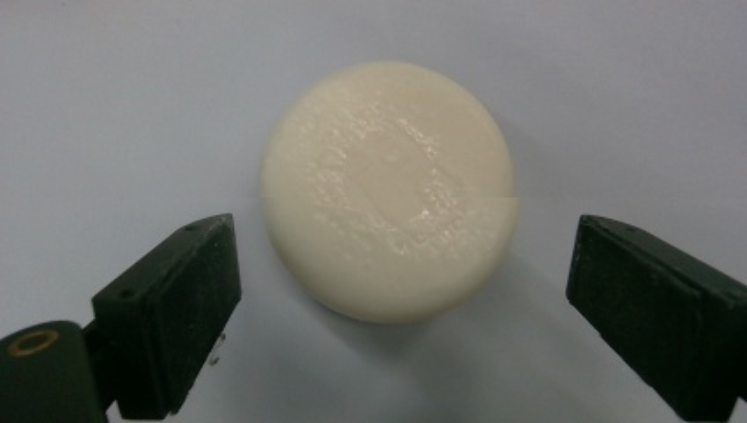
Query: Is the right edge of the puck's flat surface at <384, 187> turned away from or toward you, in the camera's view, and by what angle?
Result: 1° away
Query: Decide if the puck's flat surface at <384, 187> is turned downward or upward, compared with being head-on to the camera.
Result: up
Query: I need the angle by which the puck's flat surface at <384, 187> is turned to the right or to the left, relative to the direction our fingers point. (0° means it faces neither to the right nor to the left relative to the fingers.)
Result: 1° left
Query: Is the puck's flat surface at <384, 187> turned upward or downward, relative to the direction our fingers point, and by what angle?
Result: 29° up
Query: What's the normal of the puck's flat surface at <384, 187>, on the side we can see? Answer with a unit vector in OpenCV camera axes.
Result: x=-0.01, y=-0.19, z=-0.98
